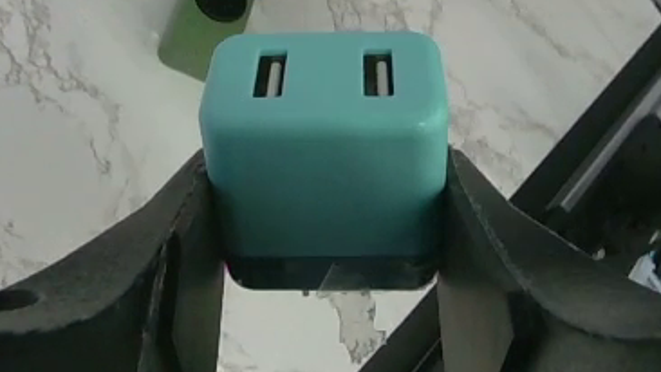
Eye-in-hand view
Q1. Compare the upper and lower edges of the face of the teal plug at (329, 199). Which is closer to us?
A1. The upper edge.

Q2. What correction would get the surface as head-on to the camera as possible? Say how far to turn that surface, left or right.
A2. Turn it 5 degrees right.

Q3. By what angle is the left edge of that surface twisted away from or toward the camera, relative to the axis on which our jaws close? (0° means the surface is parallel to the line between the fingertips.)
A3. 3 degrees away from the camera.

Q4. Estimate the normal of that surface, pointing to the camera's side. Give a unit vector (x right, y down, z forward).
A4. (-0.06, 0.69, -0.72)

